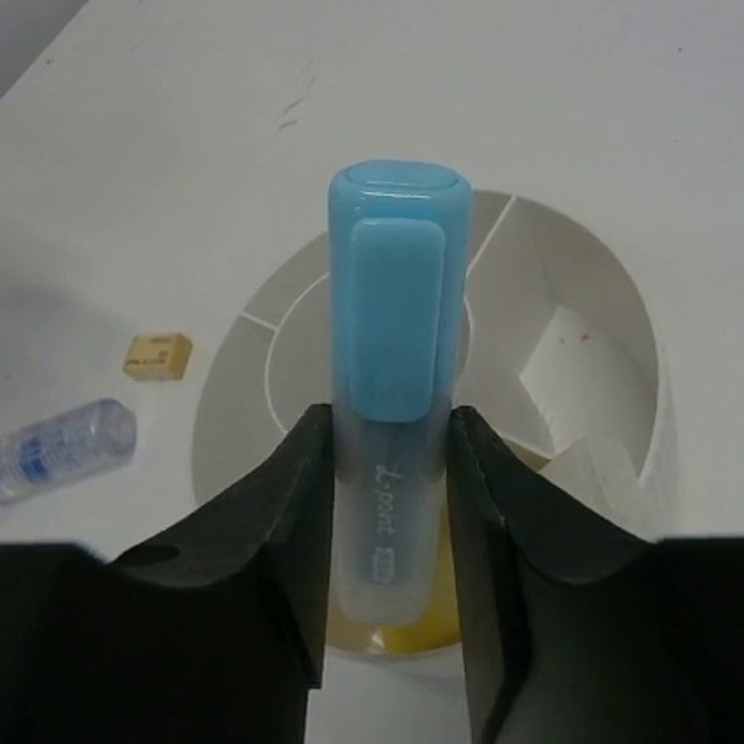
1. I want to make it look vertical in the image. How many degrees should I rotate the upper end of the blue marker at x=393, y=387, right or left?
Turn it 3° left
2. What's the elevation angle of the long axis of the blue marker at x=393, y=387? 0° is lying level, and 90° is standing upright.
55°
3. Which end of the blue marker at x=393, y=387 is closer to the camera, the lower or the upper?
Upper
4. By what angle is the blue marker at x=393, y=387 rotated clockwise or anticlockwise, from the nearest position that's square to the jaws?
3° clockwise
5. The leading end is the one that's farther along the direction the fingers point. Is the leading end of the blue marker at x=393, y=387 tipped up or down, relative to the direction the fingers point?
Up
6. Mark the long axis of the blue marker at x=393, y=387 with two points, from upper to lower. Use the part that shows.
x=404, y=162 and x=382, y=624
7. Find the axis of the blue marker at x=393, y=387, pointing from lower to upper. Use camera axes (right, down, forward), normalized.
[0.02, -0.80, -0.60]
